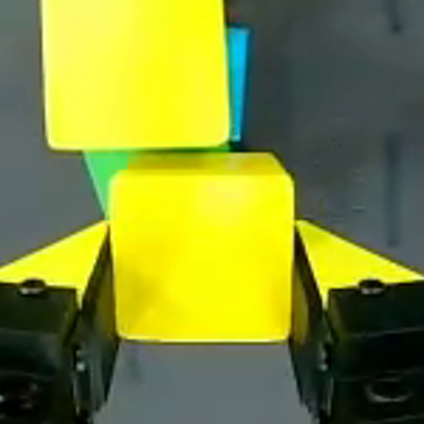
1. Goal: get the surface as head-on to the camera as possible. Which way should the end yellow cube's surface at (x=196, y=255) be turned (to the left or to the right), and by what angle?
turn it to the right by 4 deg
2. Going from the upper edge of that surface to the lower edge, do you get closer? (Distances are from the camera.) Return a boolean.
false
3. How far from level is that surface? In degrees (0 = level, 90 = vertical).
2 deg
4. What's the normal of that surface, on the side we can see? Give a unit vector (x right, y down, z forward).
(-0.05, 0.21, -0.98)
